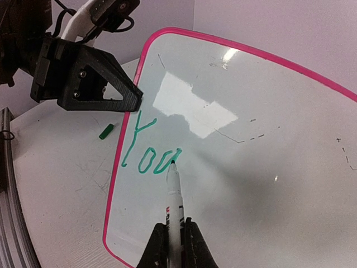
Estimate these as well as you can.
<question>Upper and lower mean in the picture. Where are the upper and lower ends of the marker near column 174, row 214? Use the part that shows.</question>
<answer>column 173, row 160 and column 176, row 267</answer>
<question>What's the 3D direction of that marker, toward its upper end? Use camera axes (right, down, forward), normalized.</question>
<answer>x=-0.03, y=-0.37, z=0.93</answer>
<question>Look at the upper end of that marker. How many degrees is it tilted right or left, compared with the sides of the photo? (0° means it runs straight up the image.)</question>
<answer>1° left.</answer>
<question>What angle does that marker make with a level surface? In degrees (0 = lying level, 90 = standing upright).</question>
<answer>28°.</answer>
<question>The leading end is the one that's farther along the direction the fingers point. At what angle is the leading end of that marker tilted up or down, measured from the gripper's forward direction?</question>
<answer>4° down.</answer>
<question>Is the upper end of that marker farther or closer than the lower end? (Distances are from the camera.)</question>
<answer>Farther.</answer>
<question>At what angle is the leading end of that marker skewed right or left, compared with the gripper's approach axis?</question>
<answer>1° left.</answer>
